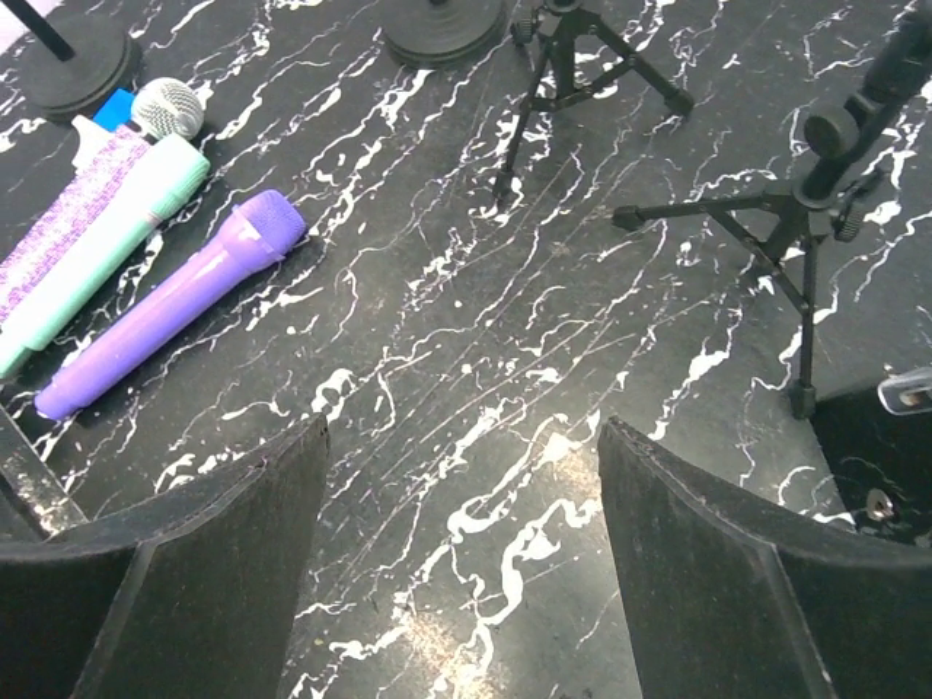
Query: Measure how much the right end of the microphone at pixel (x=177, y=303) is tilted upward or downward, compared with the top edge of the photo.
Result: Upward by 40 degrees
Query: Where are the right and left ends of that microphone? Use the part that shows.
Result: (x=293, y=206) and (x=43, y=415)
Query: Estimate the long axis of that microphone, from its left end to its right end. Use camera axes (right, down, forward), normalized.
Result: x=0.77, y=-0.63, z=-0.01
